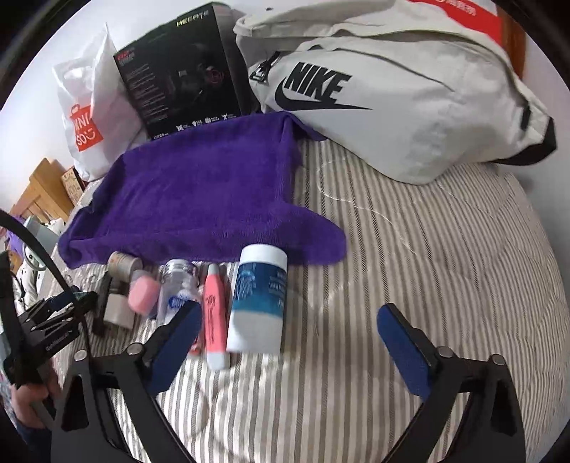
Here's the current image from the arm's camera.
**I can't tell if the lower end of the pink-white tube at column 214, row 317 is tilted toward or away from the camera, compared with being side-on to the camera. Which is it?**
Toward.

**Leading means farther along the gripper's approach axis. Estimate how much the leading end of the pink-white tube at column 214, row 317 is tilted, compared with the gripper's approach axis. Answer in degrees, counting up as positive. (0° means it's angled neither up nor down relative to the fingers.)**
39

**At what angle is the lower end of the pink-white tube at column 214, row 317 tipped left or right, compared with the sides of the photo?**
1 deg right.

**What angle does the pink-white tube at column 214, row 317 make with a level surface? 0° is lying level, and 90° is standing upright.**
3 deg.

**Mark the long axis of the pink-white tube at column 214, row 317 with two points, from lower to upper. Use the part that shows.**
column 217, row 369 and column 215, row 264

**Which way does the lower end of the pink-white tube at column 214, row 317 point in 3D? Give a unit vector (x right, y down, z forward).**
[0.14, 0.77, -0.63]

